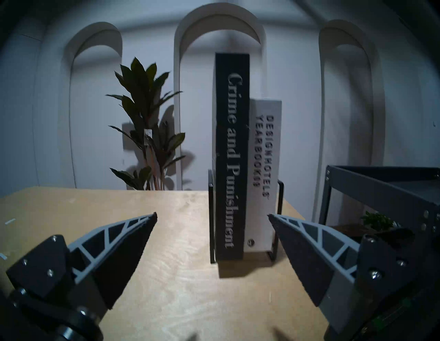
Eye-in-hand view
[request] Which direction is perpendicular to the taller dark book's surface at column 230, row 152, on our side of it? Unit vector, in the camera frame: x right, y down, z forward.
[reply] x=0.10, y=0.19, z=-0.98
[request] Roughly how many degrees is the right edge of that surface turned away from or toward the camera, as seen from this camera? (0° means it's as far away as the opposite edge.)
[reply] 9 deg away from the camera
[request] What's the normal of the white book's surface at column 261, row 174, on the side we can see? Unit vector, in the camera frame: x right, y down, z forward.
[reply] x=0.08, y=0.19, z=-0.98
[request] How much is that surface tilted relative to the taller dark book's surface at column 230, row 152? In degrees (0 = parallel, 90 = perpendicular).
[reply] 1 deg
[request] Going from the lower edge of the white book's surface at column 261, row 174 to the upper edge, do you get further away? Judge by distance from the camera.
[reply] nope
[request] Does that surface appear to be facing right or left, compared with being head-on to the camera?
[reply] right
